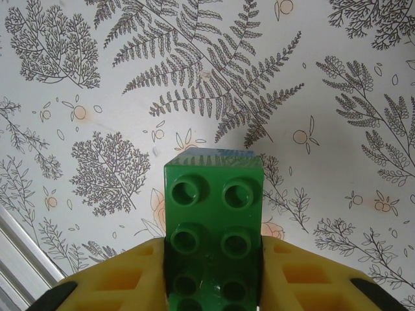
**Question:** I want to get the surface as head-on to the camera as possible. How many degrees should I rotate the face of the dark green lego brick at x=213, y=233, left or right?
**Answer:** turn it 7 degrees right

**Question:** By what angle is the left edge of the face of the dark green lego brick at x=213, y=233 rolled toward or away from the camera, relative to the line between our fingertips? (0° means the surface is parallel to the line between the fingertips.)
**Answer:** 7 degrees away from the camera

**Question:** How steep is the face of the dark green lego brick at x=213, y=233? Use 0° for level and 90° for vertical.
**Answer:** 3 degrees

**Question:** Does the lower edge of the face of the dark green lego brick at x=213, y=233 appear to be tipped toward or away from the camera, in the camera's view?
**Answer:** away from the camera

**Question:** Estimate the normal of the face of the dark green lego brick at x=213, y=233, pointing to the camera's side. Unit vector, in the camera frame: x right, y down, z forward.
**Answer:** [-0.12, 0.16, -0.98]

